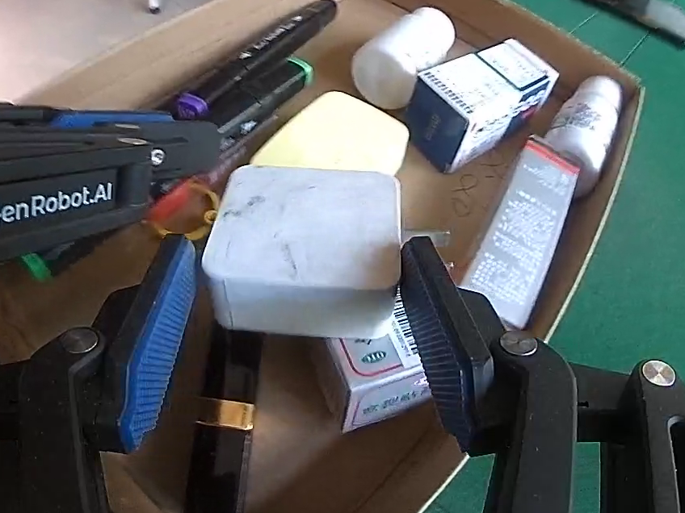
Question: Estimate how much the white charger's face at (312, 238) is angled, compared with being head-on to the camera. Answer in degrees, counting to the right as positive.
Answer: 1

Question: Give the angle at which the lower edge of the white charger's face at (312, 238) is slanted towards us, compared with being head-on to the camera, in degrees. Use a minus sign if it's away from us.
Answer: 40

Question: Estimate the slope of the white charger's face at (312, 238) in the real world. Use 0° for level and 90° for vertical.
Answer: 8°

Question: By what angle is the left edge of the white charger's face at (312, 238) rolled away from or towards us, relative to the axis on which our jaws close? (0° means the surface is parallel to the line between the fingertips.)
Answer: 1° away from us

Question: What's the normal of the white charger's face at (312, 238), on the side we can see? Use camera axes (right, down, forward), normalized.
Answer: [0.06, -0.62, -0.78]

